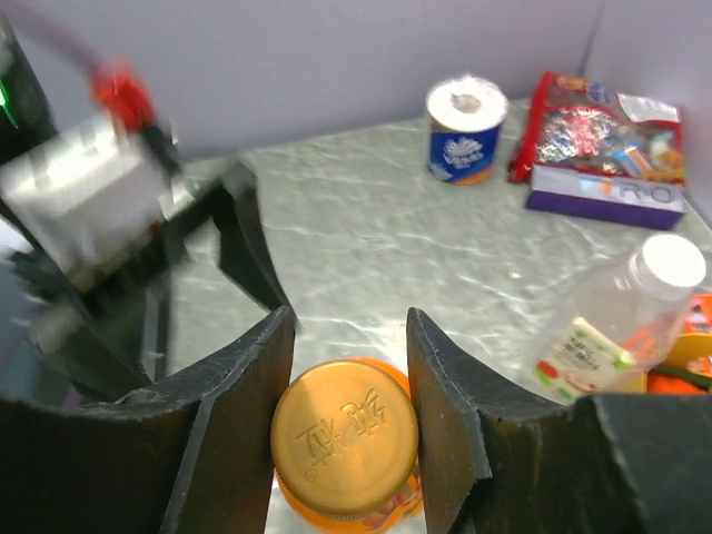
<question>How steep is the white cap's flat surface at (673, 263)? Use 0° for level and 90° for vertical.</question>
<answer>11°.</answer>
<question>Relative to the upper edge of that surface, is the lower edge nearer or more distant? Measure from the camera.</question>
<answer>Nearer.</answer>
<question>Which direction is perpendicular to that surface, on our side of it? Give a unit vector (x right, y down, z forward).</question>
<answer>(0.00, -0.39, -0.92)</answer>
